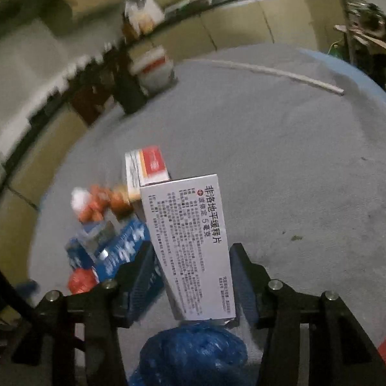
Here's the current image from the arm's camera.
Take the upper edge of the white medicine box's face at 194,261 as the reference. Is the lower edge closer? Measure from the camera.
no
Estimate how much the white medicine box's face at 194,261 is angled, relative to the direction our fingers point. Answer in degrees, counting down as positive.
-10
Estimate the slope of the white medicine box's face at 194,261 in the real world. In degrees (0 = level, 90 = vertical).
47°
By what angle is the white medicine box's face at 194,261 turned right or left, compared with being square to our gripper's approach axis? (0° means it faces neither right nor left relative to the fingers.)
1° left
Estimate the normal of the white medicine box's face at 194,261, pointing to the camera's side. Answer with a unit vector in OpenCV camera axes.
x=0.00, y=0.08, z=-1.00
